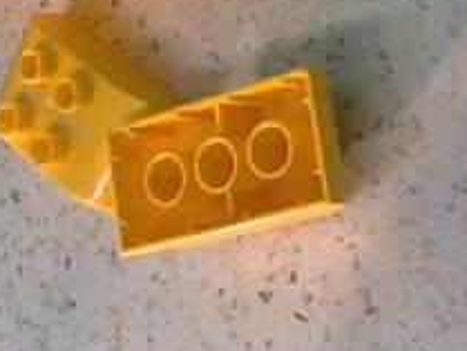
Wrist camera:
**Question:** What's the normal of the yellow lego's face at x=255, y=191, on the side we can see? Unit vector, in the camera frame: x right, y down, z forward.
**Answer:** [-0.67, 0.03, -0.74]

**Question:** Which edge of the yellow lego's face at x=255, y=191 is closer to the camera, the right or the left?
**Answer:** The right edge.

